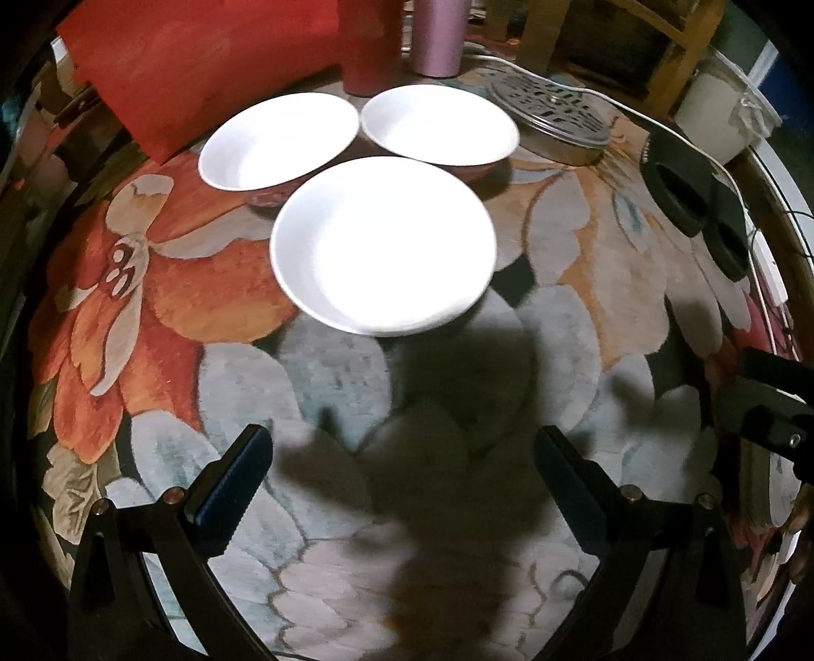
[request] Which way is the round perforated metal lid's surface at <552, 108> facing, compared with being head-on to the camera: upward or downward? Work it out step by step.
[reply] Normal (right, down, forward): (0.05, -0.33, -0.94)
Result: up
